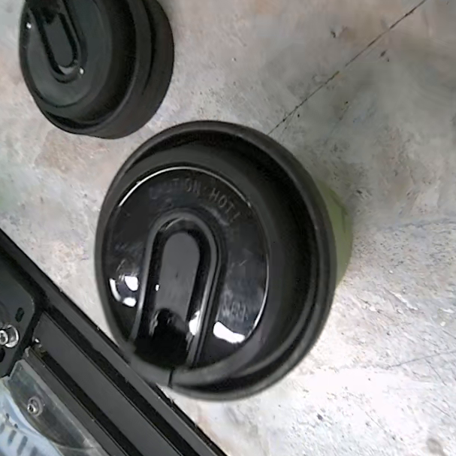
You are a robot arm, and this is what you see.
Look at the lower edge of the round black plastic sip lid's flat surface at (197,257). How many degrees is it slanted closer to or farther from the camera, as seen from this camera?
5 degrees farther
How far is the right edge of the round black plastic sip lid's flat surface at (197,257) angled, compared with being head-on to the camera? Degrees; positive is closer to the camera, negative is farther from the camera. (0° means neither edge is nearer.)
26
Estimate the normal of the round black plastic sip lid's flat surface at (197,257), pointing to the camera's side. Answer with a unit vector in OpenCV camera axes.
x=-0.39, y=0.03, z=-0.92
